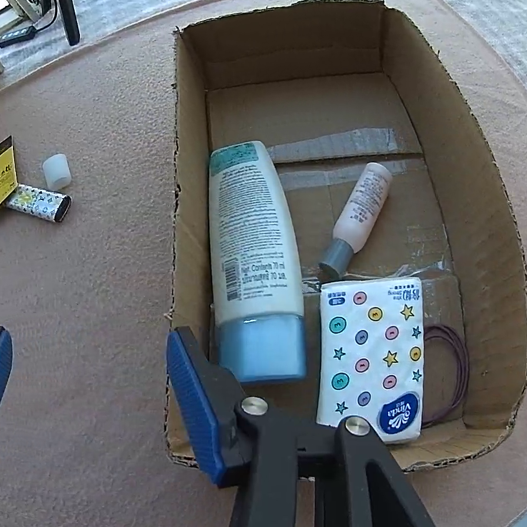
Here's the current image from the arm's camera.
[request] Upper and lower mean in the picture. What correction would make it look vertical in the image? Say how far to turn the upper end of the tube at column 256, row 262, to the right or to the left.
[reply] Turn it 5 degrees right.
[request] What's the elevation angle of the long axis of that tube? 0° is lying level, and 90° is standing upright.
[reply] 5 degrees.
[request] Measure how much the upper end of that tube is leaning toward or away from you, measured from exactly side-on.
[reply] 28 degrees away.
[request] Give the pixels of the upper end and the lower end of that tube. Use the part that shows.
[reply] column 239, row 143 and column 261, row 382
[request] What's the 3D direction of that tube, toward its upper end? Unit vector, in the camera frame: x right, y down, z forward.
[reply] x=-0.10, y=-0.90, z=0.42
